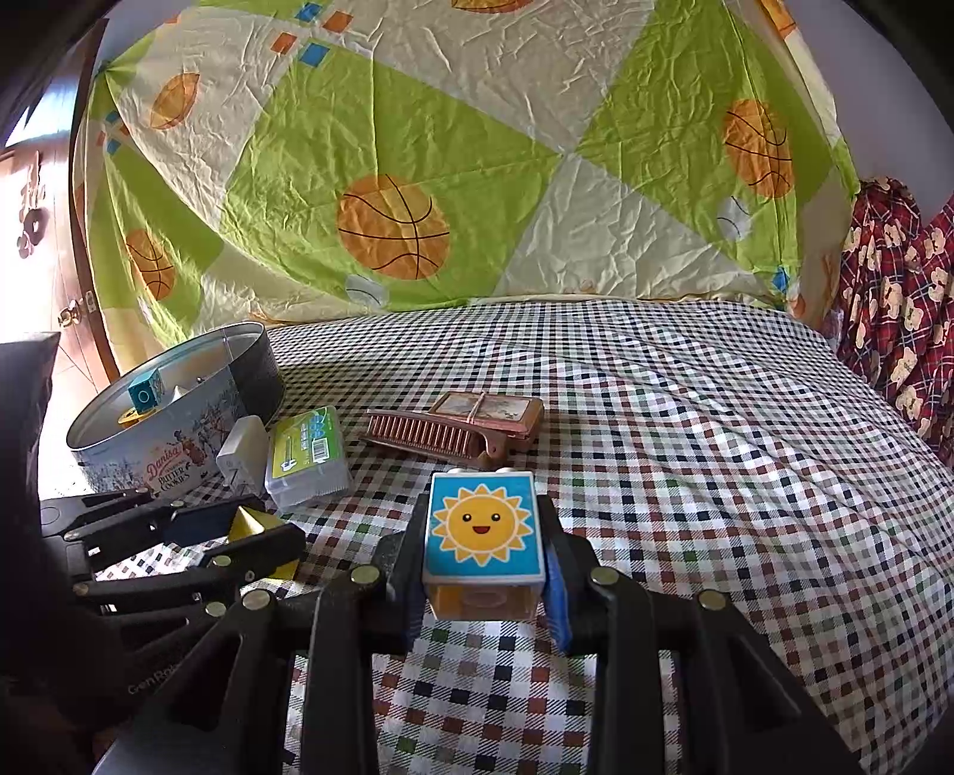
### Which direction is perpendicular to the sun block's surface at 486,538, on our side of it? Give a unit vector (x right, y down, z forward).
x=-0.03, y=-0.82, z=-0.57

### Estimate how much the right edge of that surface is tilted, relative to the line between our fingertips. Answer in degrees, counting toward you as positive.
1

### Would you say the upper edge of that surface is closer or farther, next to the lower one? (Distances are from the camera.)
farther

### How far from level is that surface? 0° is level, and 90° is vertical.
8°

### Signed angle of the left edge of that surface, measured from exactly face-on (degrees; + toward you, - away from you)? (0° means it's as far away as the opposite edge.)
-1

